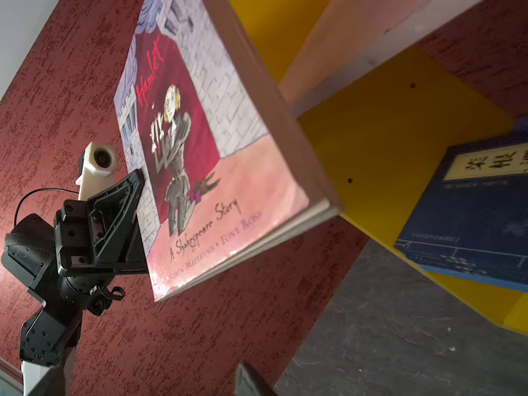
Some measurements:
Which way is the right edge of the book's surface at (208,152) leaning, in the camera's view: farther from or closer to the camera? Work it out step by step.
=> Normal (right, down, forward): (-0.65, -0.06, -0.75)
Result: closer to the camera
